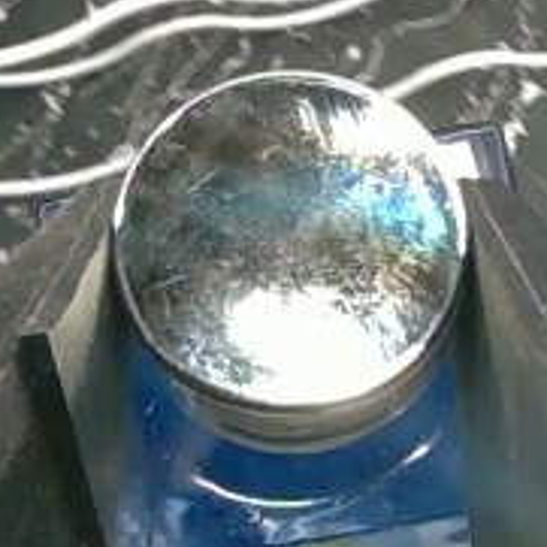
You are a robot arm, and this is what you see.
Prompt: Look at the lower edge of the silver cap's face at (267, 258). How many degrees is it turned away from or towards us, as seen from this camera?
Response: 15° towards

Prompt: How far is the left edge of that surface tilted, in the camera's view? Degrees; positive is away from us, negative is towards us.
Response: -1

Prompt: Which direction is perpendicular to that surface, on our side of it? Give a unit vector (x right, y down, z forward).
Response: [0.01, -0.25, -0.97]

